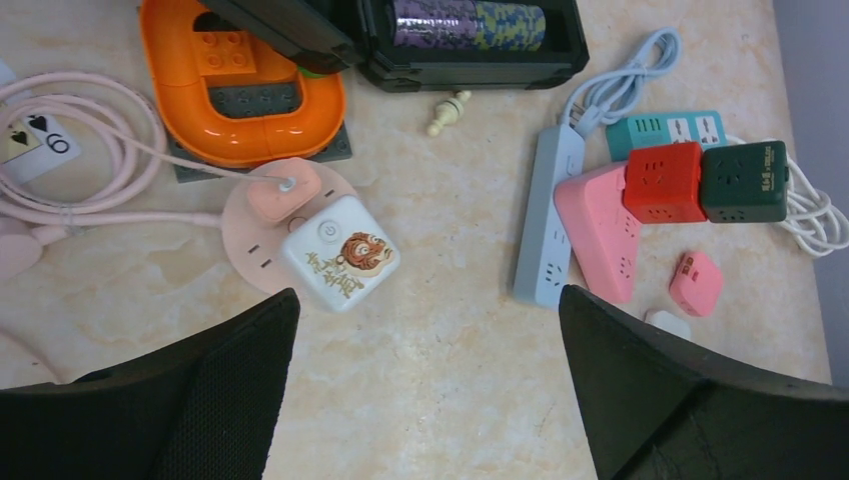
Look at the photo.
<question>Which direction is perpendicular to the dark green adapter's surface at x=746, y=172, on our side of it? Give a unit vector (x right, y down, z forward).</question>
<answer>(-0.63, -0.29, -0.72)</answer>
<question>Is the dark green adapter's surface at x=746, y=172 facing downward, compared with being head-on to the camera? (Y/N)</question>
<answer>N</answer>
